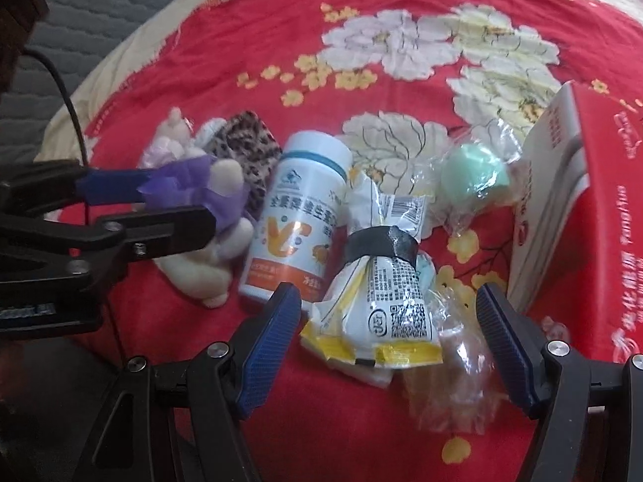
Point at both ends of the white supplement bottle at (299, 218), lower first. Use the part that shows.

(280, 305) and (323, 133)

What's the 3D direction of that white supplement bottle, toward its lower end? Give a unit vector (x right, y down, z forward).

[-0.20, 0.94, -0.27]

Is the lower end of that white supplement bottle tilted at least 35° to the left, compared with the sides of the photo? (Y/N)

N

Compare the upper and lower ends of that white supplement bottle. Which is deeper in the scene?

upper

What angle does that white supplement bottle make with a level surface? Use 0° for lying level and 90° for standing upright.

3°

